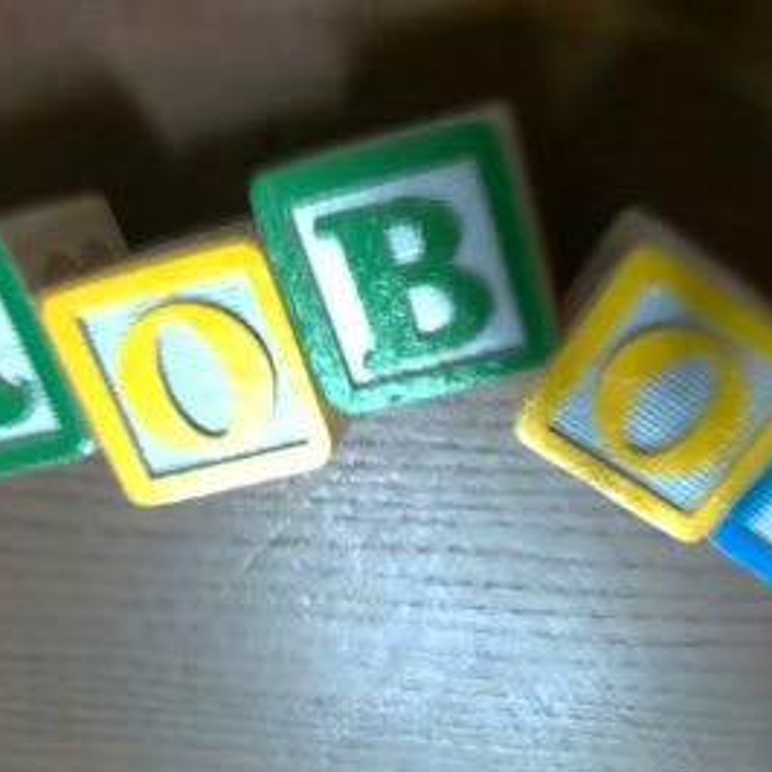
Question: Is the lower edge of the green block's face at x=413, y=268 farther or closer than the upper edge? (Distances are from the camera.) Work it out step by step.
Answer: Normal (right, down, forward): [-0.16, 0.29, -0.94]
Result: farther

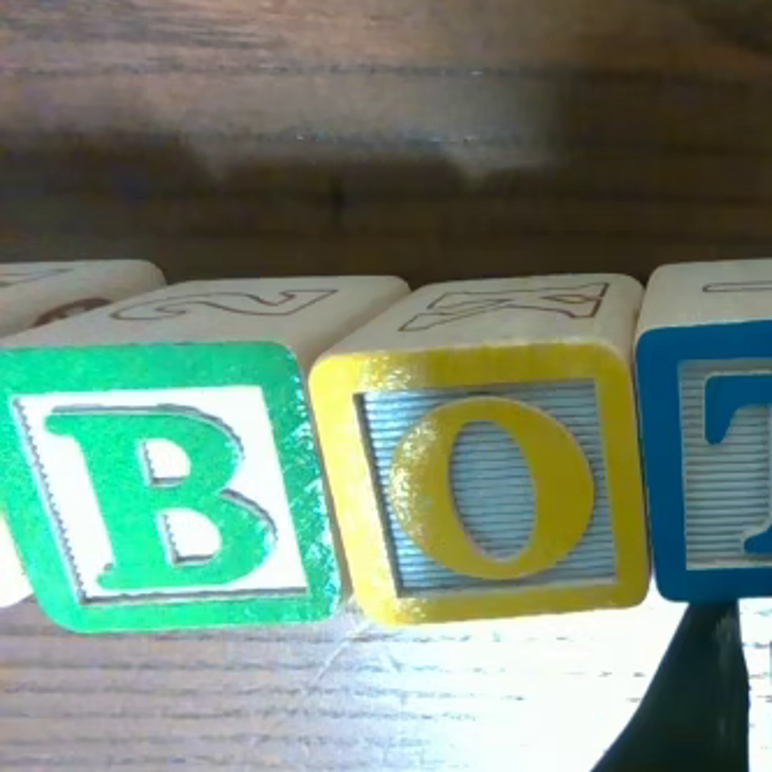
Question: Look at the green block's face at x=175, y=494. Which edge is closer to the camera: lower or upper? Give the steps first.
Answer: Normal (right, down, forward): [-0.35, 0.32, -0.88]
Result: the upper edge

